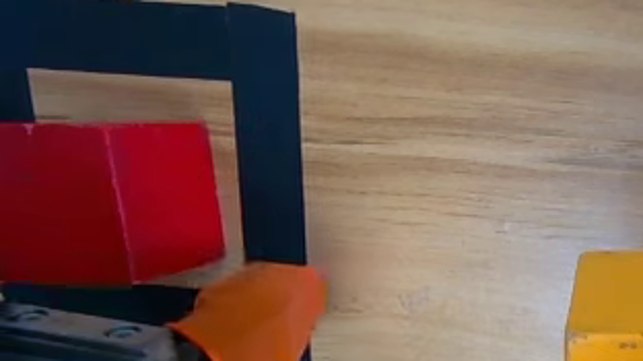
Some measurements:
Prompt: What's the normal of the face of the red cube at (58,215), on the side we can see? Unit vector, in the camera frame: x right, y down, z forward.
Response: x=-0.43, y=0.10, z=-0.90

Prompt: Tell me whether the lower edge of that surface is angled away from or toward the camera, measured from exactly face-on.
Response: Away

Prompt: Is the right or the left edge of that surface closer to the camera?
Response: Right

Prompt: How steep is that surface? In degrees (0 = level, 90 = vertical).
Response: 1°

